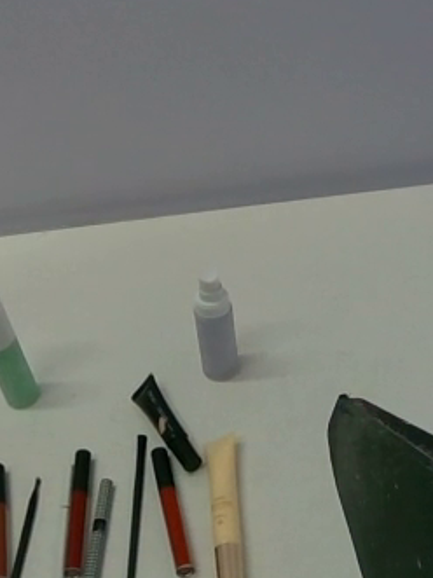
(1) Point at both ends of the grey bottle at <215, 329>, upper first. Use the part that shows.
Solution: <209, 277> and <222, 381>
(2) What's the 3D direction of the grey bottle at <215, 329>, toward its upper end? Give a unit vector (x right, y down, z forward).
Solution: x=-0.10, y=-0.79, z=-0.61
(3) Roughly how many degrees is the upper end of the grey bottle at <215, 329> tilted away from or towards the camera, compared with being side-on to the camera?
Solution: Towards by 41°.
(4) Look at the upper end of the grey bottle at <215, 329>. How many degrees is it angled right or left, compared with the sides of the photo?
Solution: Left by 7°.
